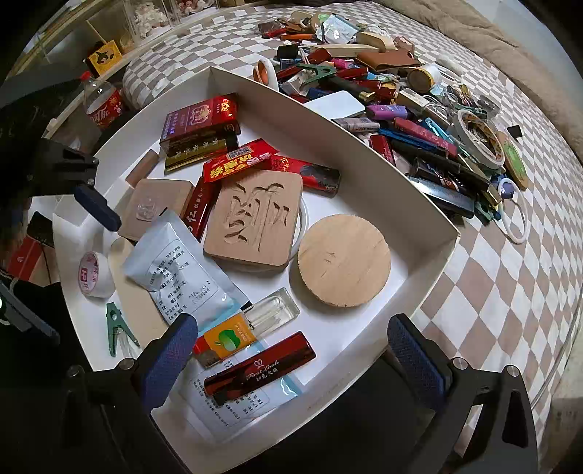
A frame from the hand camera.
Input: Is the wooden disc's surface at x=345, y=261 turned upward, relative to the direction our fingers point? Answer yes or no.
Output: Yes.
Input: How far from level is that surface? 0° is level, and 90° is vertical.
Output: 3°.
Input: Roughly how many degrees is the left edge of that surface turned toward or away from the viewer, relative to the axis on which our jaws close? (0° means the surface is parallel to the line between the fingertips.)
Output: Away from the viewer by 2°.
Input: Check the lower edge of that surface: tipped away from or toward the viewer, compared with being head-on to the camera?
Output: Toward the viewer.
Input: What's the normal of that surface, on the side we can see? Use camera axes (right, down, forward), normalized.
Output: [-0.05, -0.32, -0.94]
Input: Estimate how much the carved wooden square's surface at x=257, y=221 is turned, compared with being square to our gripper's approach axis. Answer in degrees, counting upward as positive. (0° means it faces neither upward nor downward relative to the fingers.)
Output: 30
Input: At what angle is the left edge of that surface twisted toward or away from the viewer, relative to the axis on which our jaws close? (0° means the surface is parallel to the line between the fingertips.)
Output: Away from the viewer by 2°.
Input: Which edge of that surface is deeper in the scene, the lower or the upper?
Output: The upper edge.
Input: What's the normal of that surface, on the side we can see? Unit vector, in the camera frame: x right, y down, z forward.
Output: [-0.05, -0.32, -0.95]
